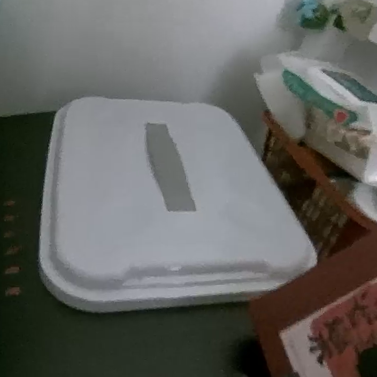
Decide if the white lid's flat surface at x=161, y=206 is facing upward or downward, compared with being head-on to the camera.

Up.

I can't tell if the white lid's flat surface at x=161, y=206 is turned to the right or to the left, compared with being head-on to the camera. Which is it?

Right.

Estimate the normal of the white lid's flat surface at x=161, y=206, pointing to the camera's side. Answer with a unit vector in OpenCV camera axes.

(0.20, -0.80, -0.57)

